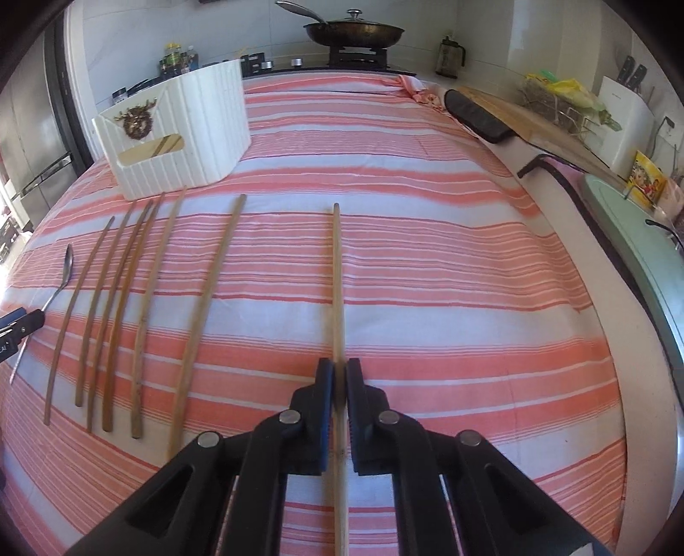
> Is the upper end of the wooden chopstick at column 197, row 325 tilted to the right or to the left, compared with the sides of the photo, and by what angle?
To the right by 15 degrees.
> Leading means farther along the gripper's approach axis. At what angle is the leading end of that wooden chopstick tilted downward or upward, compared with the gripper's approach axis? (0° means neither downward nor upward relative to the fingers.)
Upward by 40 degrees.
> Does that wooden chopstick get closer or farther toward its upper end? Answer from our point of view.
Farther.
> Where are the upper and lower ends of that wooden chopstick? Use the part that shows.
column 245, row 195 and column 173, row 460
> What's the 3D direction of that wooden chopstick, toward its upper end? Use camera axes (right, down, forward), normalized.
x=-0.01, y=-0.78, z=0.63
